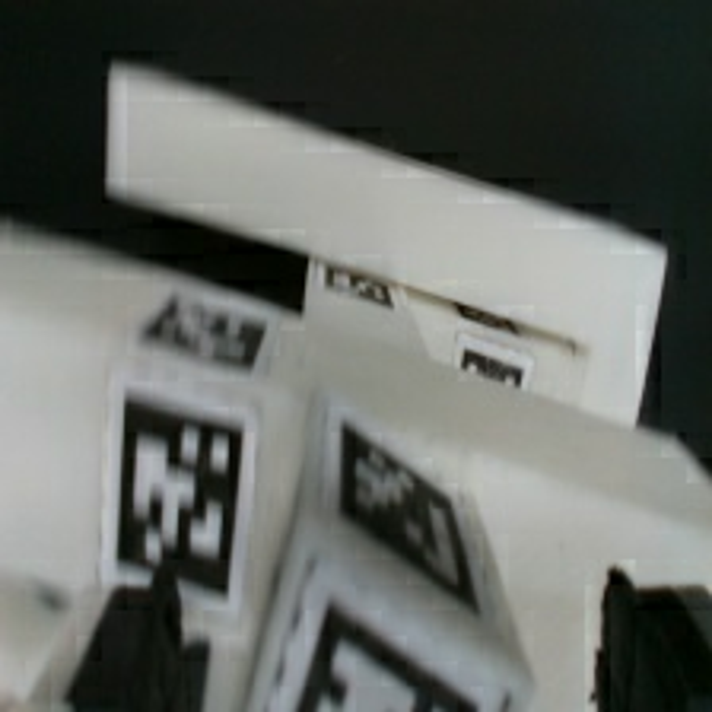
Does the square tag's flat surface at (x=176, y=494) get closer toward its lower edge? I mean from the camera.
no
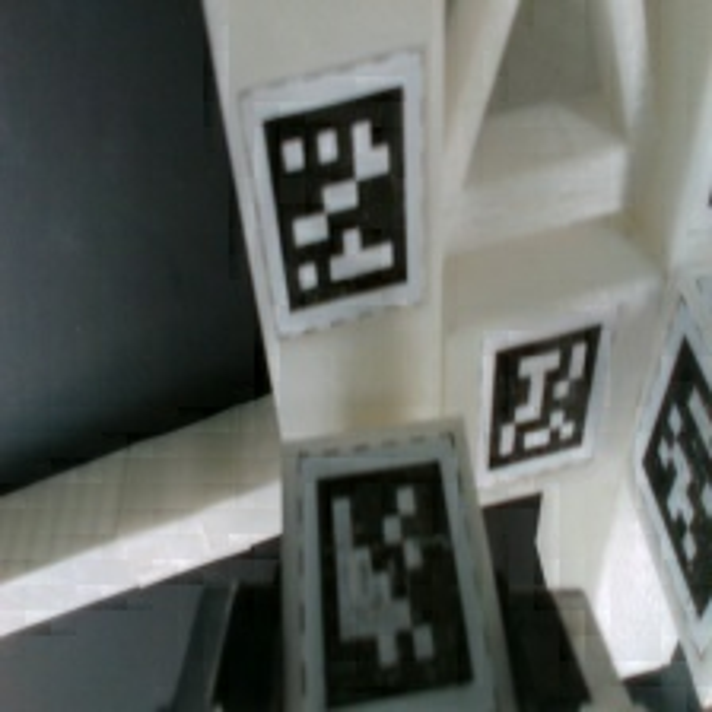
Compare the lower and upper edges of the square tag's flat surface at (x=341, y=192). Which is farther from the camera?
lower
